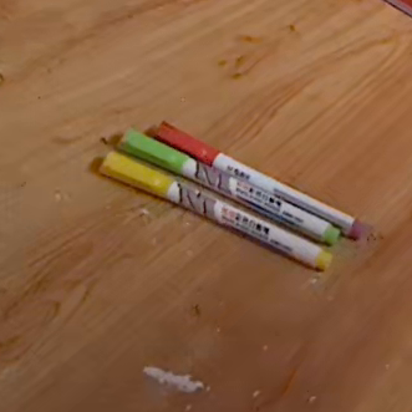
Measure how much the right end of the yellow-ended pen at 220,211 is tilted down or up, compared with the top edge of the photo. Down by 25 deg
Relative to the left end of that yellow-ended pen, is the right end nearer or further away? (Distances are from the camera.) Nearer
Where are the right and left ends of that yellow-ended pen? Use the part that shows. 331,262 and 102,156
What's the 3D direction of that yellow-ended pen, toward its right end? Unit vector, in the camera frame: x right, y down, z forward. [0.87, 0.44, -0.23]
